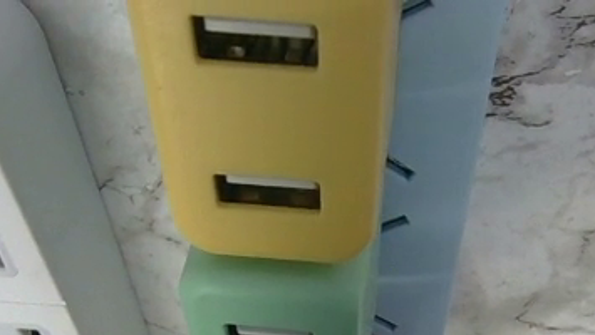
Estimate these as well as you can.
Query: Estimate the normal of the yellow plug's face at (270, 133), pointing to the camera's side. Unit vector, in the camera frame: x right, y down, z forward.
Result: x=-0.10, y=0.57, z=-0.82
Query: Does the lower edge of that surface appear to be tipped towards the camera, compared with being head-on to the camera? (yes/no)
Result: no
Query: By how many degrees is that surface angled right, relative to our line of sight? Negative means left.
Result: -9
